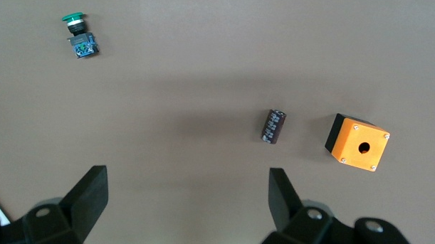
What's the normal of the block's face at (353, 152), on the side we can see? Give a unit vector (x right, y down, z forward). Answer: x=0.02, y=0.30, z=-0.95
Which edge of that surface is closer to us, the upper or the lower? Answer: The upper edge
